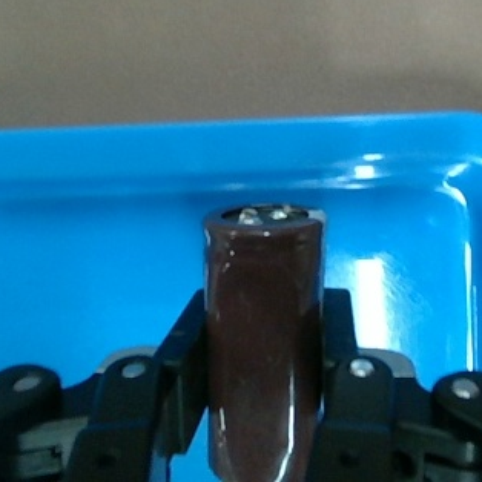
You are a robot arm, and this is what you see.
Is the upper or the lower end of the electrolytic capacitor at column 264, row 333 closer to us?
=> Upper
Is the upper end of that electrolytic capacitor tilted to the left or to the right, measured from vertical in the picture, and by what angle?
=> 2° right
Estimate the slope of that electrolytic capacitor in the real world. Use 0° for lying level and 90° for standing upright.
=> 3°
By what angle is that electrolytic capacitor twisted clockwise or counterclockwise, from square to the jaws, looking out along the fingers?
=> 3° CW
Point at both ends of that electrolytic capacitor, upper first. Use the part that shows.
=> column 269, row 204 and column 259, row 481
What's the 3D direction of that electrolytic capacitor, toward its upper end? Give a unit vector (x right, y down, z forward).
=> [0.03, -0.98, -0.20]
